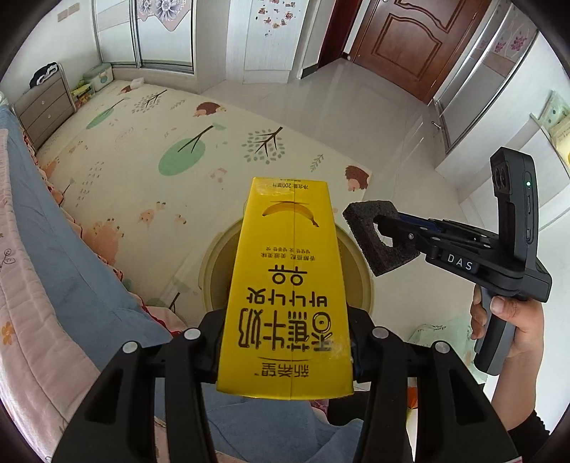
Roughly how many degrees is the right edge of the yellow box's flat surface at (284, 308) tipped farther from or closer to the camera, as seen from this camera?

Farther by 1 degree

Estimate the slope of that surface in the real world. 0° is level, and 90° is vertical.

19 degrees

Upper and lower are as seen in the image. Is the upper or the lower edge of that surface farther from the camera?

Upper

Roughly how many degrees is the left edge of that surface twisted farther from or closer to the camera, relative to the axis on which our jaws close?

Closer by 1 degree

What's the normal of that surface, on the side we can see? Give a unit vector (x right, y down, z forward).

x=0.02, y=-0.67, z=-0.74

